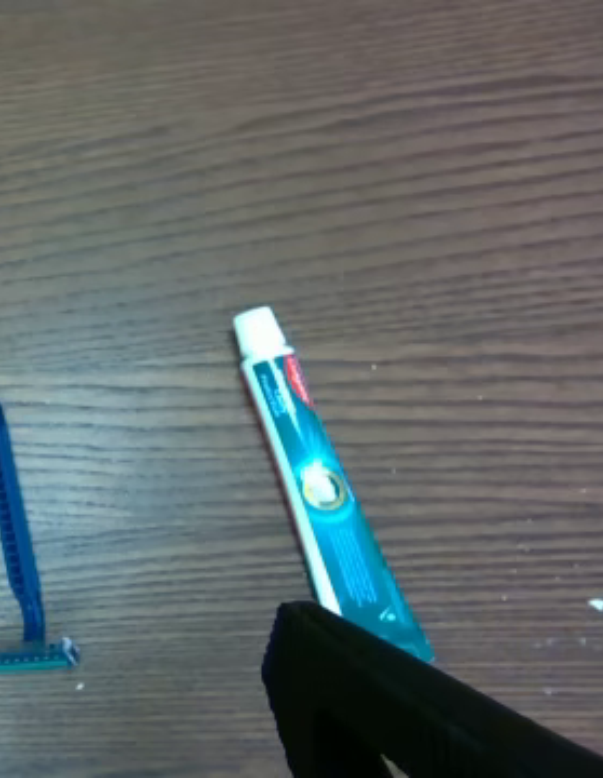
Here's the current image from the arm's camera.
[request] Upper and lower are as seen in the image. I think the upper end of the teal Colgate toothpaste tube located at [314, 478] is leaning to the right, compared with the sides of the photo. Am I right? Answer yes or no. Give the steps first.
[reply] Ends: upper [247, 312]; lower [389, 667]
Result: No.
